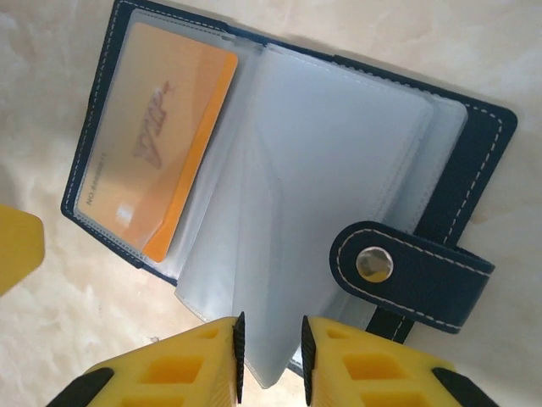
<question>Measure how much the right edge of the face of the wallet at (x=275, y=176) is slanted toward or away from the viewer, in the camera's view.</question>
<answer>26° toward.</answer>
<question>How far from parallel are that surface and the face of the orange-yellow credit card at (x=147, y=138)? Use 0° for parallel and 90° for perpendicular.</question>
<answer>3°.</answer>
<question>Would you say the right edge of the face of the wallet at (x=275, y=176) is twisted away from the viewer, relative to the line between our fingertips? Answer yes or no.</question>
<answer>No.</answer>
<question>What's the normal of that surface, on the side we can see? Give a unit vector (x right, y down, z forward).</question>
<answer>x=-0.45, y=-0.02, z=-0.90</answer>
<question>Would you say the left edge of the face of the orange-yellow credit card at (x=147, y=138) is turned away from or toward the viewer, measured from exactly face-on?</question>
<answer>Away.</answer>
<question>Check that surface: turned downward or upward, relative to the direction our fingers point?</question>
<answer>Up.</answer>
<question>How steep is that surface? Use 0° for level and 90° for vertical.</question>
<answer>2°.</answer>
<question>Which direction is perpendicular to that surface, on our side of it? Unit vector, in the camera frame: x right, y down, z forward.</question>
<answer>x=-0.42, y=0.01, z=-0.91</answer>
